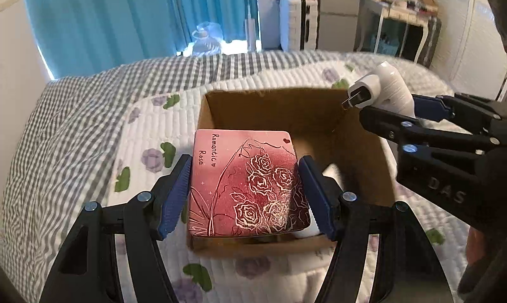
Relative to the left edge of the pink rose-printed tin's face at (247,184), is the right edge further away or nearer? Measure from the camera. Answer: Further away.
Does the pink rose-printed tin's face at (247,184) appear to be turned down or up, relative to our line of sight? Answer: Up.
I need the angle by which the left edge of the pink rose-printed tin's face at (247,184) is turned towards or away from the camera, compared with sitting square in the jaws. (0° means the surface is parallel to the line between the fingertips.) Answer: Towards the camera by 7 degrees.
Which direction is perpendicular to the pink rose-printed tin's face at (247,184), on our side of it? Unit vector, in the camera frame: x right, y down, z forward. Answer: x=0.17, y=-0.51, z=-0.84
